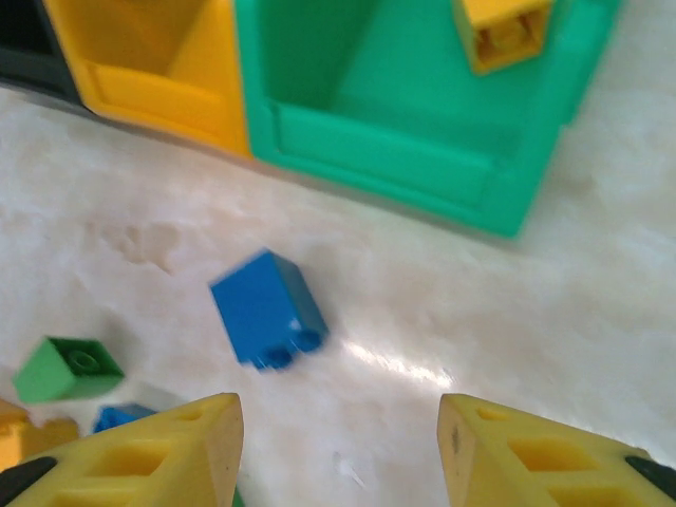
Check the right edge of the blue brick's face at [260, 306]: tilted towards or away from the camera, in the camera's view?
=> Towards the camera.
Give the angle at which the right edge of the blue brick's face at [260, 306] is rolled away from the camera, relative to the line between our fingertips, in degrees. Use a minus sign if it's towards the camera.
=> -18
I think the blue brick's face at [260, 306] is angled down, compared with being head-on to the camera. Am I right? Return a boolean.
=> False
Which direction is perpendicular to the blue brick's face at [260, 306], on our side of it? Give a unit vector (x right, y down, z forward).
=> (-0.31, -0.26, -0.91)
